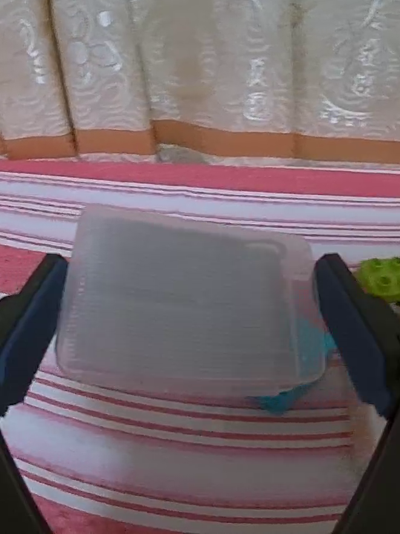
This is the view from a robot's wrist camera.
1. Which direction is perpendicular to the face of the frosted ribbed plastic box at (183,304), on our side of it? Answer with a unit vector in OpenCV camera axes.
[0.15, -0.40, -0.90]
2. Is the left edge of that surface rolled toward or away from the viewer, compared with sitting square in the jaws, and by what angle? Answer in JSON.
{"direction": "toward", "degrees": 7}
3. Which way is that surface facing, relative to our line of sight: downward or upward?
up
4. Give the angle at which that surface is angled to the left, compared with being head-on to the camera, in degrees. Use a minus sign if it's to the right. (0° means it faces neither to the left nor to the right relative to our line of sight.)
-7
